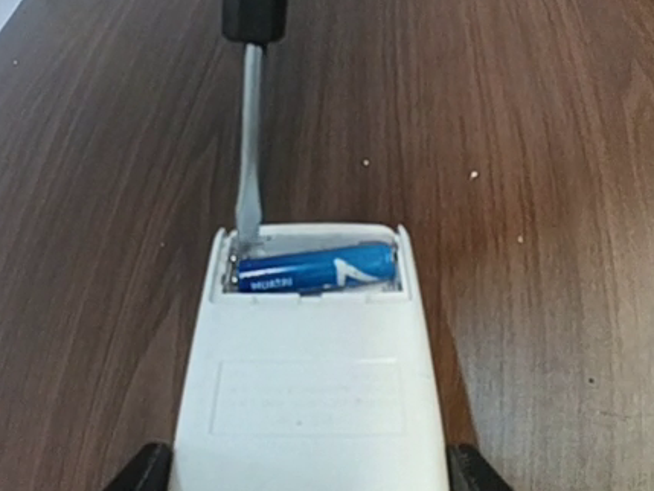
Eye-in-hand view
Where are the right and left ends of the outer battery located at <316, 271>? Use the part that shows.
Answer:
<395, 262> and <236, 278>
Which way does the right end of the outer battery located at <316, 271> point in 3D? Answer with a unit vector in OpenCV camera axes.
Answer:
(0.99, -0.10, 0.12)
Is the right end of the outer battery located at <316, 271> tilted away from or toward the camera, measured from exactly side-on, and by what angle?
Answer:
5° away from the camera
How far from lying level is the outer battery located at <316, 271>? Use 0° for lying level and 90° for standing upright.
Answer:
24°
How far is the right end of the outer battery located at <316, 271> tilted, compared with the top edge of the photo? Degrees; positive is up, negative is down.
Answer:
6
